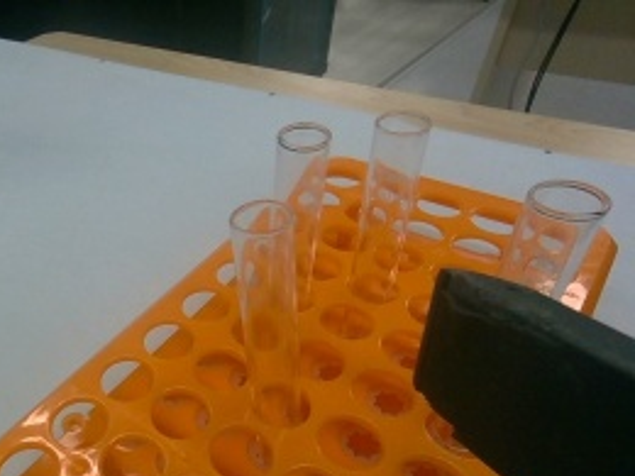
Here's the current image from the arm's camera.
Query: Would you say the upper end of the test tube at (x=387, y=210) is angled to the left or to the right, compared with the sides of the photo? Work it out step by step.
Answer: Ends: upper (x=403, y=113); lower (x=372, y=301)
Result: To the right
